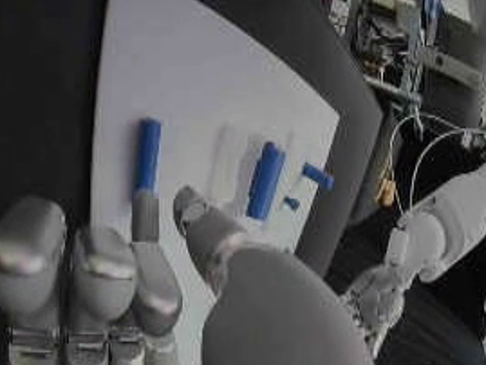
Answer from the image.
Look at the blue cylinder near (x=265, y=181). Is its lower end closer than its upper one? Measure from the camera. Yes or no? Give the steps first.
Ends: lower (x=255, y=219); upper (x=275, y=143)
Axis, upper to lower (right, down, forward): [-0.28, 0.93, 0.22]
Result: no
